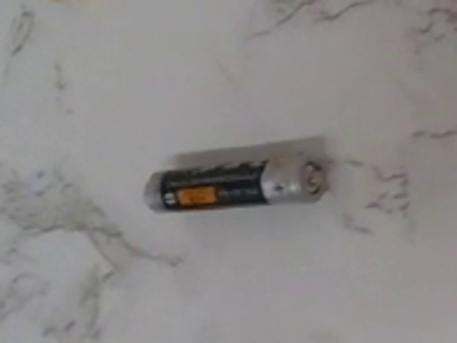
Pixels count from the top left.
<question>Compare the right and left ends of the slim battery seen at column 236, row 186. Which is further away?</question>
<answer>left</answer>
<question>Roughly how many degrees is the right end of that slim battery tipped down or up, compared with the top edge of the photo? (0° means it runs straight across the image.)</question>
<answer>up by 6 deg</answer>
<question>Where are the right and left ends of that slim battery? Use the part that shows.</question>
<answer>column 326, row 176 and column 145, row 196</answer>
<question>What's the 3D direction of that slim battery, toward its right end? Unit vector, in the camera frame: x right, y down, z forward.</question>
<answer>x=0.80, y=-0.10, z=-0.59</answer>
